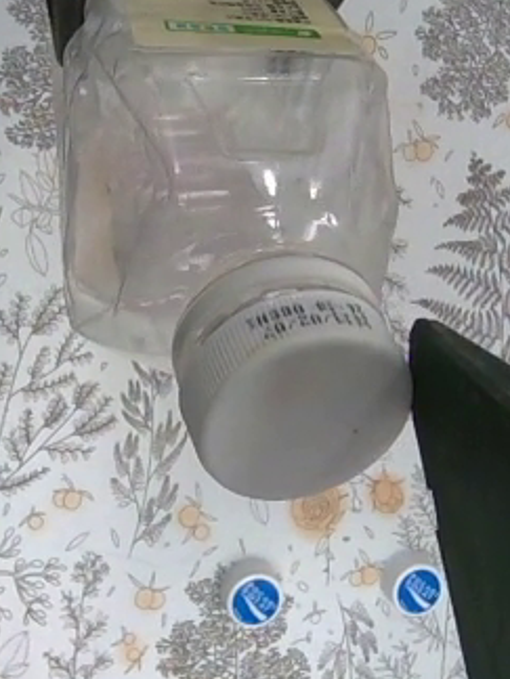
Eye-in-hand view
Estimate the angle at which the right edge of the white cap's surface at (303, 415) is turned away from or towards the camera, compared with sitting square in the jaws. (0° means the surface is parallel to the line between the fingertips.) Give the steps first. Normal (right, down, forward): (0.24, 0.59, -0.77)
Line between the fingertips: (1.00, 0.00, 0.07)
Result: away by 11°
